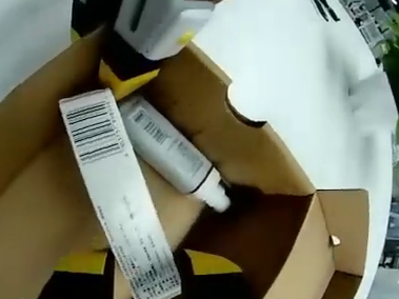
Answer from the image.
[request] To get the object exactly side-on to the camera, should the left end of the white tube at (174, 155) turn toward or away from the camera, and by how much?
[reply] Turn it away from the camera by 15 degrees
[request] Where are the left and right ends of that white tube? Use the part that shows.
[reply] (120, 104) and (227, 207)
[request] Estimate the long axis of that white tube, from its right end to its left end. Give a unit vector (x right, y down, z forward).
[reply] (-0.68, -0.68, -0.28)
